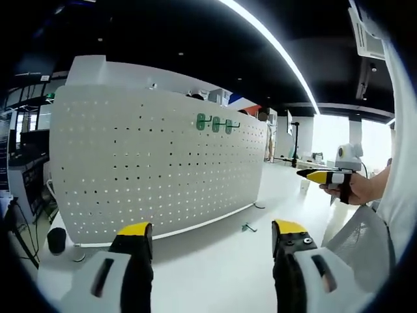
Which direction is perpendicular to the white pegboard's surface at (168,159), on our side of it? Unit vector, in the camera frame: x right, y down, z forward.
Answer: [0.61, 0.15, -0.78]
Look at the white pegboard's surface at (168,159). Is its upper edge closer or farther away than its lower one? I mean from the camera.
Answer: Closer.
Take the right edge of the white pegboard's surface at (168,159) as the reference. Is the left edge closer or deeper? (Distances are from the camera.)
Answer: Closer.
